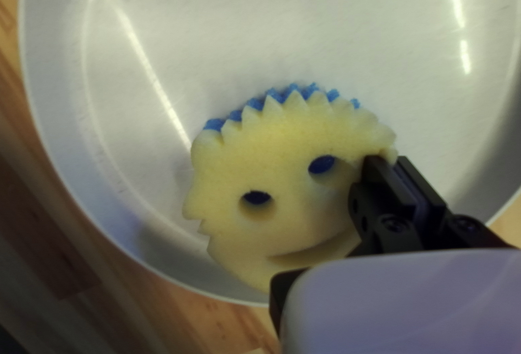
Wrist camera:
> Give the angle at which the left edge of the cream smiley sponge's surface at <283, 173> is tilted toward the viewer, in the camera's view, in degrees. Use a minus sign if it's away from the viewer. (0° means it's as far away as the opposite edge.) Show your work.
Normal (right, down, forward): x=0.00, y=0.43, z=-0.90
Result: 4
